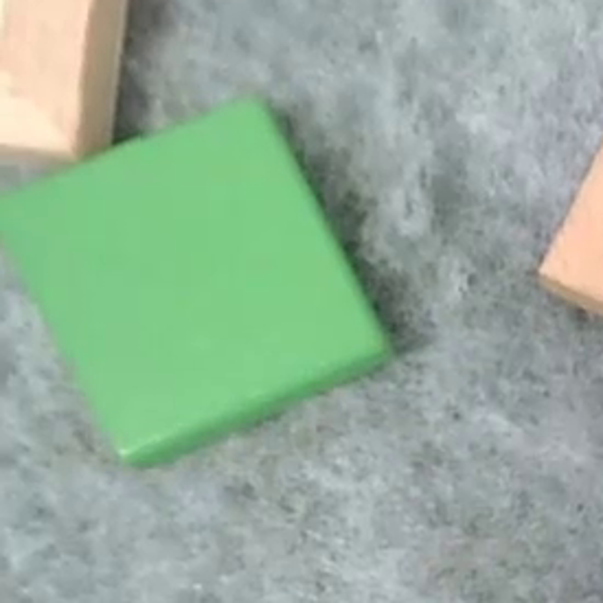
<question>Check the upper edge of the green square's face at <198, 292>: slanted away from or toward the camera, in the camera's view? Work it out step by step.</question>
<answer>Normal (right, down, forward): x=-0.13, y=-0.18, z=-0.97
Result: away from the camera</answer>
